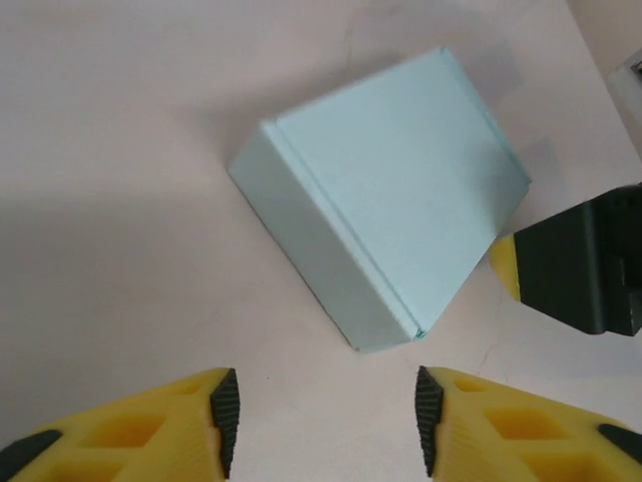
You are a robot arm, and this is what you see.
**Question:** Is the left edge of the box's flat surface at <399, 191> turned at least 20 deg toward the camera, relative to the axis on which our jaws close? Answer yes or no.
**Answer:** yes

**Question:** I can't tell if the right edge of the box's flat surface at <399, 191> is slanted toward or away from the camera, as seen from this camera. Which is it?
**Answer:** away from the camera

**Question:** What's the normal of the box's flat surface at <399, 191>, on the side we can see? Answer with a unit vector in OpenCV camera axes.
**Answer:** (0.51, -0.33, -0.79)

